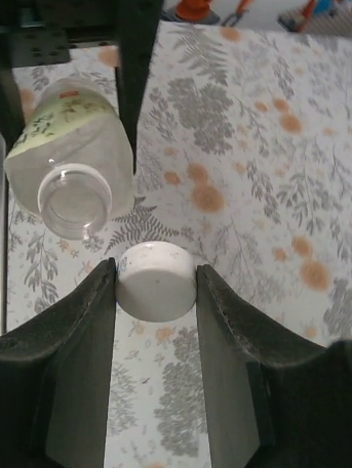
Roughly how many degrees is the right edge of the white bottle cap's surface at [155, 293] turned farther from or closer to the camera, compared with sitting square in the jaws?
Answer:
Farther by 2 degrees.
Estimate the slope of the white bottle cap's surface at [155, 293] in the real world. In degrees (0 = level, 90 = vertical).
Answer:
59 degrees.
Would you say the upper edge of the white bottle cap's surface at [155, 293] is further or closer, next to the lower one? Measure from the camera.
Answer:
Closer.
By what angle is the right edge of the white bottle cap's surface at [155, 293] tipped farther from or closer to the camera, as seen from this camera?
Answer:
Farther by 1 degree.
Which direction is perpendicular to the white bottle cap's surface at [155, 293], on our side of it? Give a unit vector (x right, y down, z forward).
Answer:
[0.05, 0.52, -0.85]
